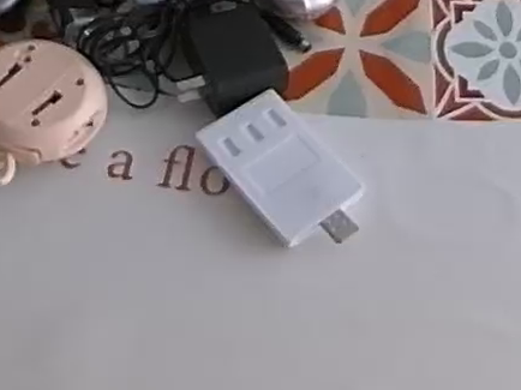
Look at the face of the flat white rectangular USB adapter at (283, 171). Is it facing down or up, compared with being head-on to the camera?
up
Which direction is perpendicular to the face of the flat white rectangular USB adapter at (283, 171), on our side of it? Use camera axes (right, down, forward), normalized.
x=0.00, y=-0.38, z=-0.93
